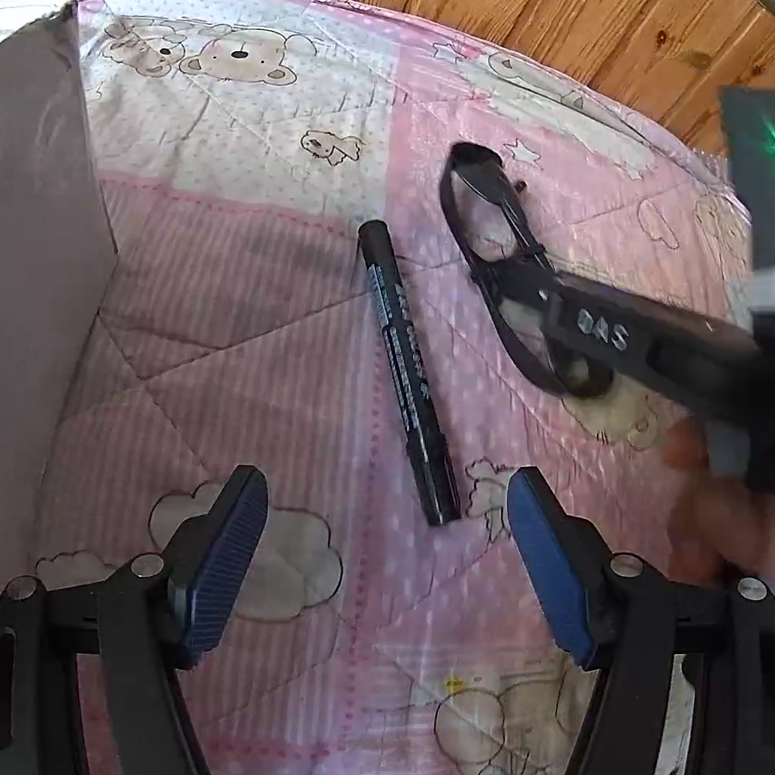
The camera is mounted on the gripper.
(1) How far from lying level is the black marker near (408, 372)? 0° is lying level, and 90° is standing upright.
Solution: 0°
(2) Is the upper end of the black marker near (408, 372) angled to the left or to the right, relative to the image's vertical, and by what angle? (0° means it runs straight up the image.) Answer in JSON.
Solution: {"direction": "left", "degrees": 14}
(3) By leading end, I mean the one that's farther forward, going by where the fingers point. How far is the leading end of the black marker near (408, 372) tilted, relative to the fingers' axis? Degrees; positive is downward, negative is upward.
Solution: -53
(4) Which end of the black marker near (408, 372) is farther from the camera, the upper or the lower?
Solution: Upper
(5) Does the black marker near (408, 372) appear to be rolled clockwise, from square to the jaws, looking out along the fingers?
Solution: No
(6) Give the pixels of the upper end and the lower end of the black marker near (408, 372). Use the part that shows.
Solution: (371, 220) and (444, 524)
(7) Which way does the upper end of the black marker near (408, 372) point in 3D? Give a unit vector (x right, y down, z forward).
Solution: (-0.21, -0.93, 0.29)
